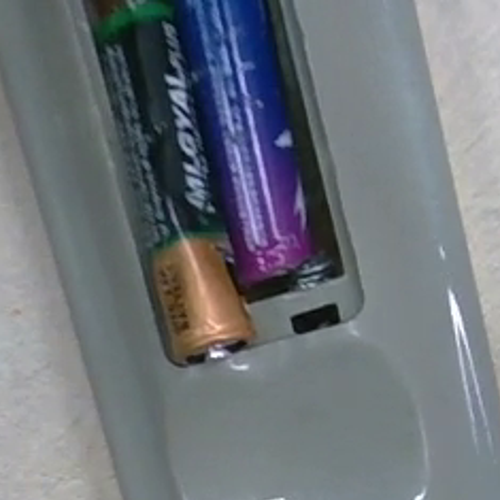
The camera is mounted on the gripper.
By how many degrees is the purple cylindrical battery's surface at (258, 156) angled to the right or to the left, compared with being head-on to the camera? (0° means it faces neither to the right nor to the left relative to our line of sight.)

to the right by 2 degrees

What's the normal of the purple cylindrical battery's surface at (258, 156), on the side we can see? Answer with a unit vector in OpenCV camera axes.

[0.03, -0.03, -1.00]

